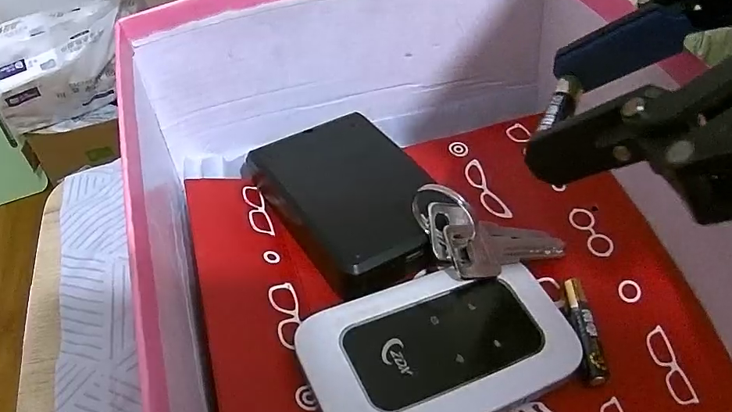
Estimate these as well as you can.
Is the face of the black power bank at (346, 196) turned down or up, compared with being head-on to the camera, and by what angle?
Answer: 46° up
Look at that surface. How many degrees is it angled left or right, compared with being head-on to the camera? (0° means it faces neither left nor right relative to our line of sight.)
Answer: 3° left
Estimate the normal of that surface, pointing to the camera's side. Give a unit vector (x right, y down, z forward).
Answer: (-0.01, -0.70, -0.71)
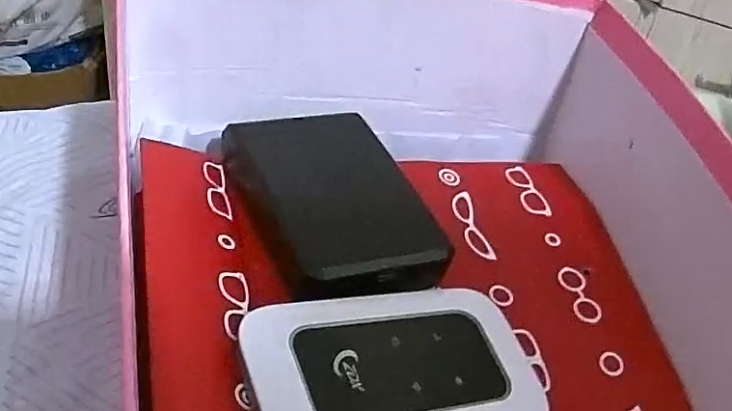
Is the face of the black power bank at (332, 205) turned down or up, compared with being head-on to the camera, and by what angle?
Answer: 48° up
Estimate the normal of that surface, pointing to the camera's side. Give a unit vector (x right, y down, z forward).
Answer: (0.21, -0.73, -0.65)
